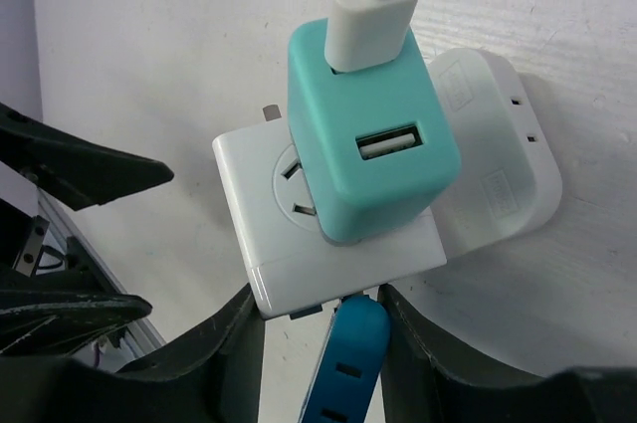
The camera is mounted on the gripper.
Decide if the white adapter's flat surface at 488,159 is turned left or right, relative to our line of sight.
left
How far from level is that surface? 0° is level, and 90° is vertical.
4 deg
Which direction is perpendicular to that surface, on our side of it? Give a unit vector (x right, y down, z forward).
x=-0.75, y=0.13, z=-0.65
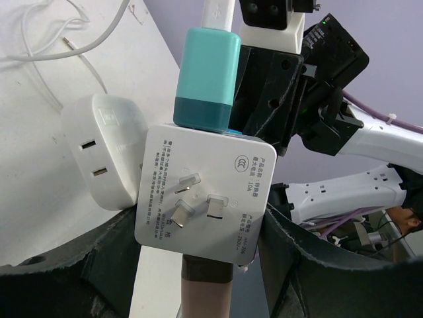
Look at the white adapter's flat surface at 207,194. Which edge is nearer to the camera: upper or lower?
the upper edge
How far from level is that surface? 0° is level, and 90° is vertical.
74 deg
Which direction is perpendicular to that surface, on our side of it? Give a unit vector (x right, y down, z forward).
x=-0.06, y=0.09, z=-0.99
